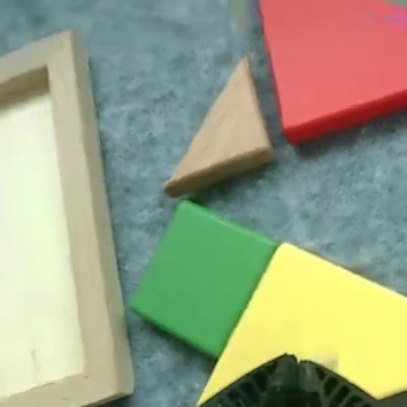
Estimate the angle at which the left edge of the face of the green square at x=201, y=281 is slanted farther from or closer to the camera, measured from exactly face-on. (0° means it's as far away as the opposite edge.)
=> 26° farther
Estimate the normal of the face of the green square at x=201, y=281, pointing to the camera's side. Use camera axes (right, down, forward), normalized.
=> [-0.43, -0.33, -0.84]
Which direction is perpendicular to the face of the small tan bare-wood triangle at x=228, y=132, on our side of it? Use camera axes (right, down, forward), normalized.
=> [-0.42, -0.38, -0.82]
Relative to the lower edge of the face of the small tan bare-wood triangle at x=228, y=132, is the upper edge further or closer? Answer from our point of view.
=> Further
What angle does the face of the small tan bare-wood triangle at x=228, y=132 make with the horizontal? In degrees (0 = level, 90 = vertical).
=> 4°
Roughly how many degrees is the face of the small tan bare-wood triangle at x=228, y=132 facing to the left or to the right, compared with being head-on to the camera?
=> 25° left
